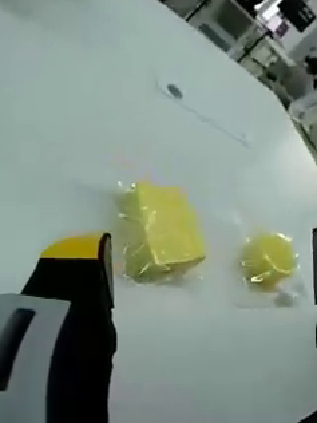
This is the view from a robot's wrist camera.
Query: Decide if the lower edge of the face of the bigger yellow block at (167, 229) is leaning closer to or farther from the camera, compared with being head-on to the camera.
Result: closer
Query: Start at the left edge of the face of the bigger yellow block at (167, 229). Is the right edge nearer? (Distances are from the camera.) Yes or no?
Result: no
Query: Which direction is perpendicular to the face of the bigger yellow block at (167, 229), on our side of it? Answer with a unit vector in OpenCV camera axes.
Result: [0.58, -0.44, -0.69]
